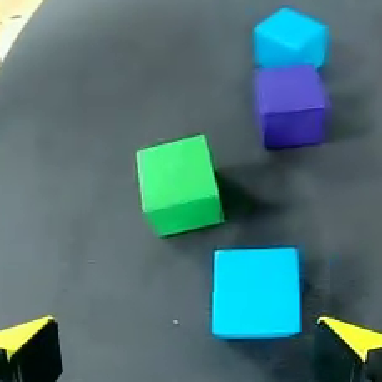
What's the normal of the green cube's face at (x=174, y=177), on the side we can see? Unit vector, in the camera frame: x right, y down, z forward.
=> [-0.16, -0.45, -0.88]
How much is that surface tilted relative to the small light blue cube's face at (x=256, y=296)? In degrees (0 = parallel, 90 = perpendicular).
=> 1°.
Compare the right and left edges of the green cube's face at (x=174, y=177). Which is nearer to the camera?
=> Right.
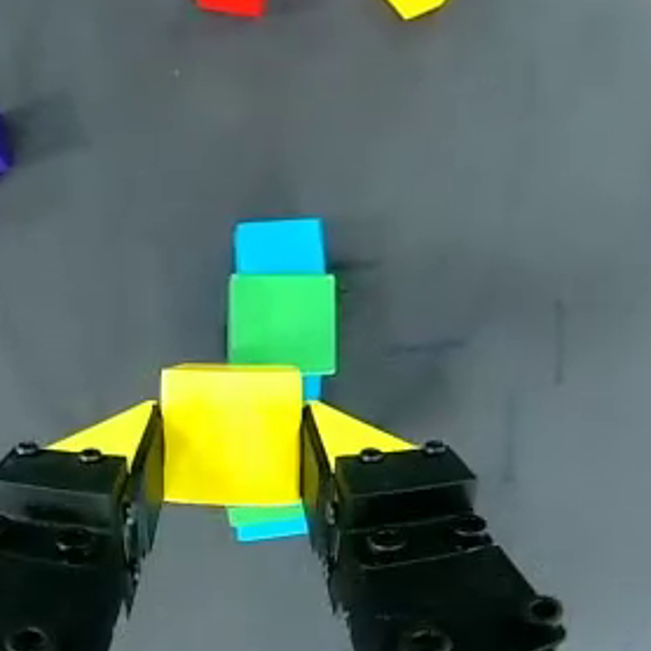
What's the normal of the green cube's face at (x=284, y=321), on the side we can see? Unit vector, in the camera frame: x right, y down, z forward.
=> [0.23, -0.01, -0.97]
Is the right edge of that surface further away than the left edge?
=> Yes.
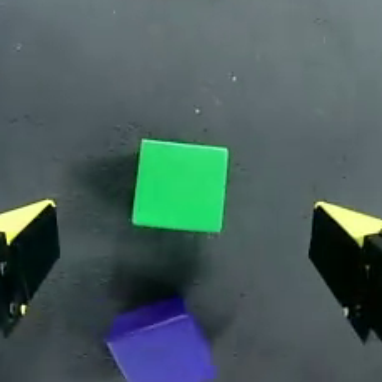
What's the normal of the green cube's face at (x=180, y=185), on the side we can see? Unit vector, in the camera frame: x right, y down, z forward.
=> [0.08, -0.04, -1.00]
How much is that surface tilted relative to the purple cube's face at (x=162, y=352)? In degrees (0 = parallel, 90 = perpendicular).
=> 0°.
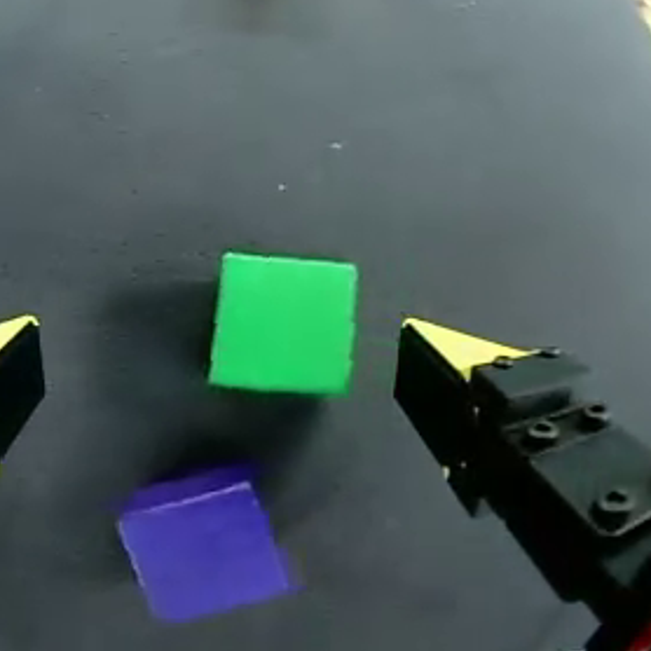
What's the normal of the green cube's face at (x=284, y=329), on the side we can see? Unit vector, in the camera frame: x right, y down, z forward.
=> [0.18, -0.09, -0.98]
